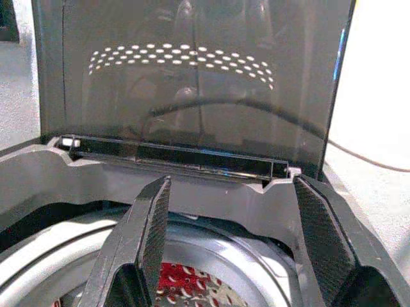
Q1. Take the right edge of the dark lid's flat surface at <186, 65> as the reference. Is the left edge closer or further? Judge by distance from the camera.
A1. Further

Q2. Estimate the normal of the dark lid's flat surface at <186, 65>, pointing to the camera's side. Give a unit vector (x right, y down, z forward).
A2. [-0.18, 0.32, -0.93]

